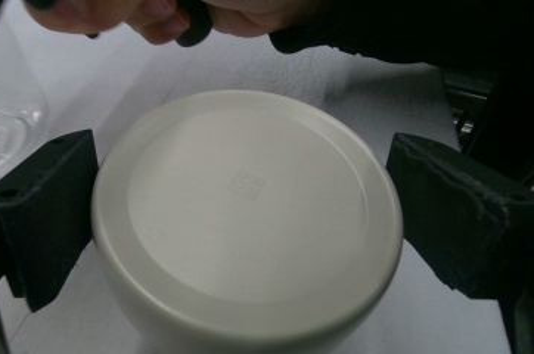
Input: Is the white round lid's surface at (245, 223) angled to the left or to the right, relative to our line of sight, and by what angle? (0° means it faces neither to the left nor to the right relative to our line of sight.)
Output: right by 7°
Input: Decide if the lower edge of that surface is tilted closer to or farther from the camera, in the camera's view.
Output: closer
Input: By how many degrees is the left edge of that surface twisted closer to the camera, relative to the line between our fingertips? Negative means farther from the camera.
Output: 2
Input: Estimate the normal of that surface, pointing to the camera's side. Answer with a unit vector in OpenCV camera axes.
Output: (0.15, -0.59, -0.79)
